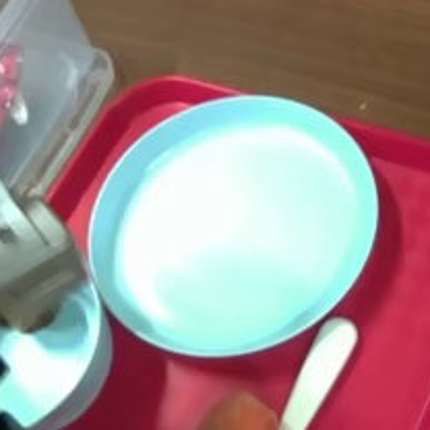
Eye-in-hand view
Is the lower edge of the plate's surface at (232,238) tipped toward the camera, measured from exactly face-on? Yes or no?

Yes

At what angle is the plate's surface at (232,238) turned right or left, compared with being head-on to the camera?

15° left

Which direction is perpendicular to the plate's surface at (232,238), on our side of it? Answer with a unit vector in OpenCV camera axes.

x=-0.25, y=-0.48, z=-0.84

